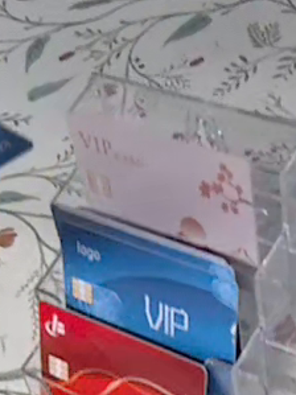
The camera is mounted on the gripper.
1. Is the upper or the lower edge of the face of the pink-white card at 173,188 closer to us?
The upper edge
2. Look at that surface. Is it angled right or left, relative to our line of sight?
Left
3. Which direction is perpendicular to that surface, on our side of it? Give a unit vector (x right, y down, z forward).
x=-0.61, y=0.48, z=-0.63
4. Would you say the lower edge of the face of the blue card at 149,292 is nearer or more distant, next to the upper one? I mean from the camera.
More distant
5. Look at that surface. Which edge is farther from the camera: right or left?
The left edge
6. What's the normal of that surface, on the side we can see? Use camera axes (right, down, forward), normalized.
x=-0.63, y=0.26, z=-0.73
